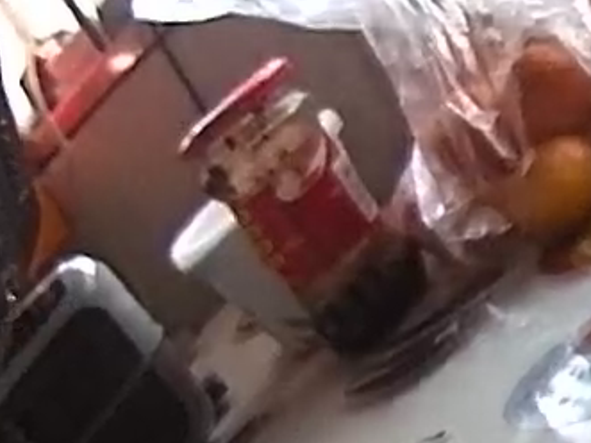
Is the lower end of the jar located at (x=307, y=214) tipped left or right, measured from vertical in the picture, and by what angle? 33 degrees right
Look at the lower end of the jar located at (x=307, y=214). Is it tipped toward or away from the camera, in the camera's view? away from the camera
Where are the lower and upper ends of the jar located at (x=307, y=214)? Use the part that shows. (x=390, y=336) and (x=231, y=89)
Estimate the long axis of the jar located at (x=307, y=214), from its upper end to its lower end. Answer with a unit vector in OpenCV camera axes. (0.59, 0.79, 0.16)
